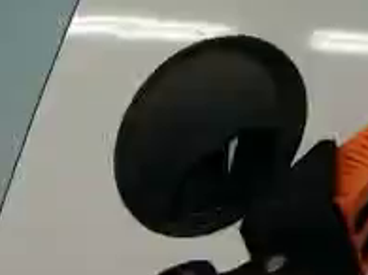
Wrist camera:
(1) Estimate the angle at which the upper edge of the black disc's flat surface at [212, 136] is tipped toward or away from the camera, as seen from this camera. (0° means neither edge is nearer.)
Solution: Away by 9°
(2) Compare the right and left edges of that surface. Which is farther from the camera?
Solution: Left
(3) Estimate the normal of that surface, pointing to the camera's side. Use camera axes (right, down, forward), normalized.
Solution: (-0.67, -0.12, -0.73)
